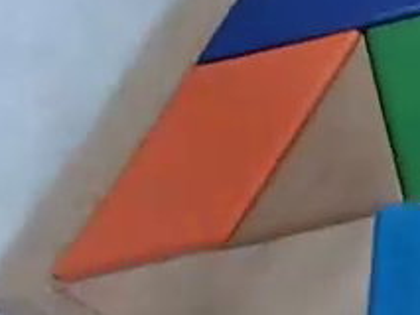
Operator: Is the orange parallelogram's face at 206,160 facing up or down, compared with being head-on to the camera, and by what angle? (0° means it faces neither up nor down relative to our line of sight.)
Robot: Up by 14 deg.
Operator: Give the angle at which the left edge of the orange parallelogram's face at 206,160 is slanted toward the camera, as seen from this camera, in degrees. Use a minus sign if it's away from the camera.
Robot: -17
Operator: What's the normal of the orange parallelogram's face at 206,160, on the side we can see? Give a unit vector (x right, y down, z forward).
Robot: (-0.28, -0.24, -0.93)
